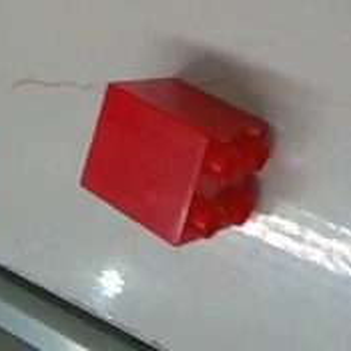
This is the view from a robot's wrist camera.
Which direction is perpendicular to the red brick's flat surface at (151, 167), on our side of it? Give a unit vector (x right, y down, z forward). x=-0.60, y=0.14, z=-0.79
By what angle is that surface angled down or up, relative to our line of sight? Down by 9 deg.
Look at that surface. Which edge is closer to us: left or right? Right.
